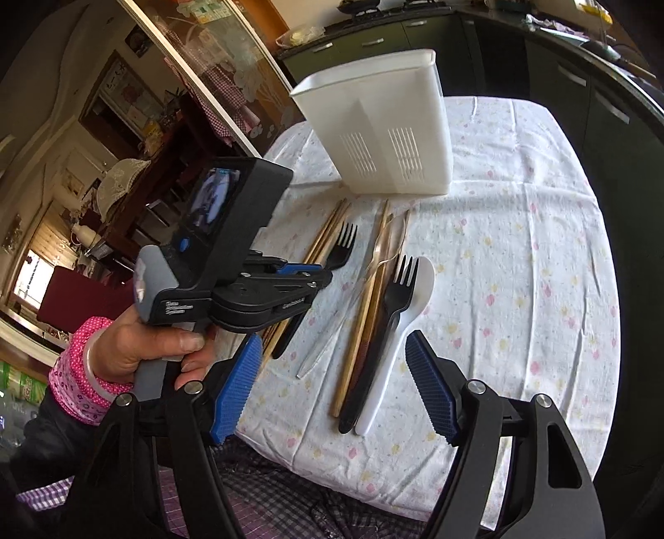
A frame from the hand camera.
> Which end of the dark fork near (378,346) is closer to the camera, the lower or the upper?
The lower end.
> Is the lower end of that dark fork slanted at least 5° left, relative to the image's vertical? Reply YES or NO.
YES
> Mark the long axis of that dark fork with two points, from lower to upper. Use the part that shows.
(340,432) and (410,256)
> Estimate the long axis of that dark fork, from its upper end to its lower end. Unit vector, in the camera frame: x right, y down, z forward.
(-0.39, 0.86, -0.34)
